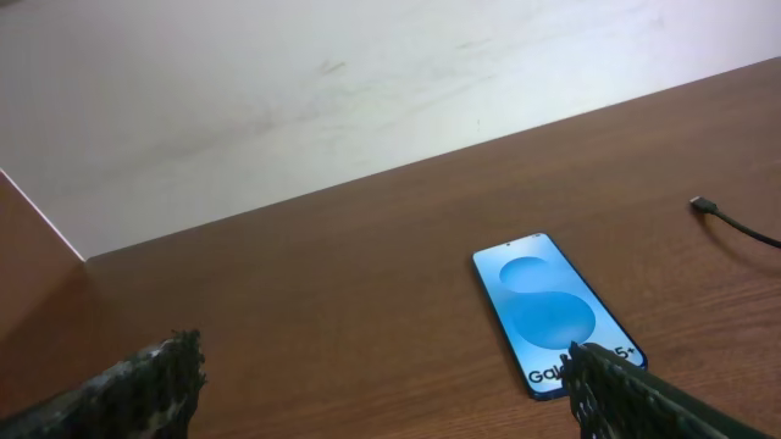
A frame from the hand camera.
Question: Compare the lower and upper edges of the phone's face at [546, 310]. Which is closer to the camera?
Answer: The lower edge.

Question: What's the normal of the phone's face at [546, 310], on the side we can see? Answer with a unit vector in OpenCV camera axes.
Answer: [-0.30, -0.81, -0.50]

